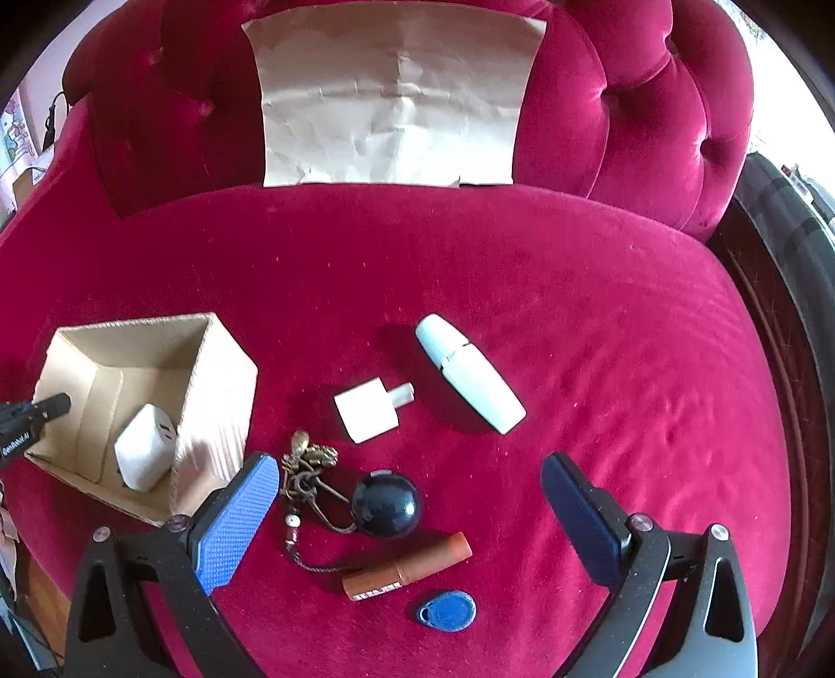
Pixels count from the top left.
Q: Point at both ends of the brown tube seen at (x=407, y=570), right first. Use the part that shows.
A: (x=468, y=544) and (x=344, y=591)
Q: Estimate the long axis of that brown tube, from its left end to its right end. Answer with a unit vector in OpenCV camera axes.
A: (0.92, -0.32, 0.24)
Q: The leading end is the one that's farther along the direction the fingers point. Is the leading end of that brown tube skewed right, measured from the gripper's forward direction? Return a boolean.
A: True
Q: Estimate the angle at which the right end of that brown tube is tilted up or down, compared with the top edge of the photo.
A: Up by 21°.
